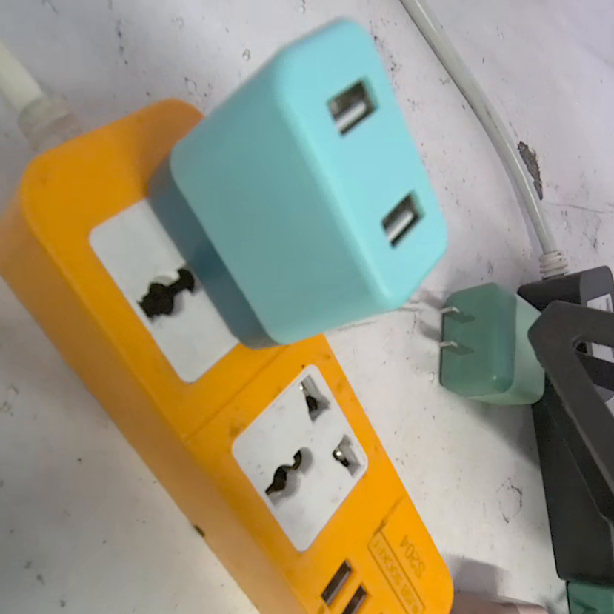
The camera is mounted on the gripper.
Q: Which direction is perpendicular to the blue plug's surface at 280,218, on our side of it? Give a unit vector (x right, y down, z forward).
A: (-0.50, 0.51, -0.70)
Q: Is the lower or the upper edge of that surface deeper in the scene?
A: the lower edge
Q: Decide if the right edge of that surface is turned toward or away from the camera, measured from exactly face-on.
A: toward the camera
